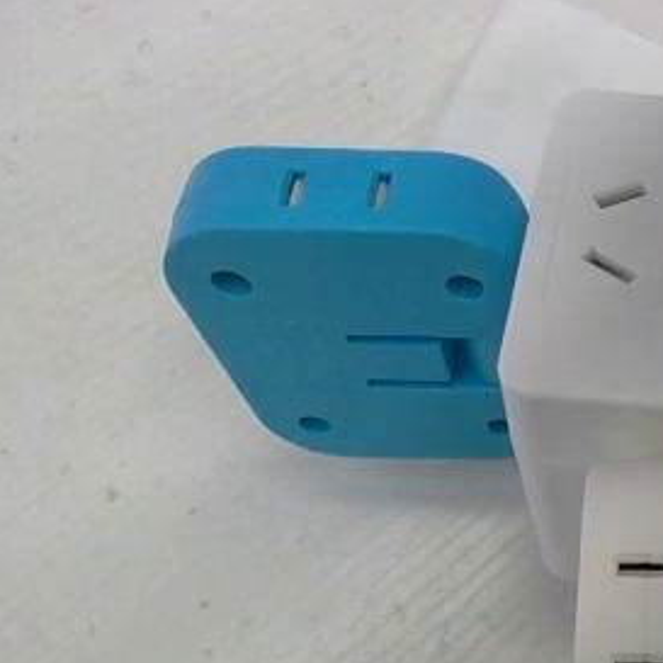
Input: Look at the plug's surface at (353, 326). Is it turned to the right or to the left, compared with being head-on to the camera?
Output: to the left
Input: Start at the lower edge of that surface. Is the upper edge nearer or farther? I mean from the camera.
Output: nearer
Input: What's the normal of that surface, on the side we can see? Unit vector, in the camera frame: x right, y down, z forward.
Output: x=-0.16, y=0.79, z=-0.59
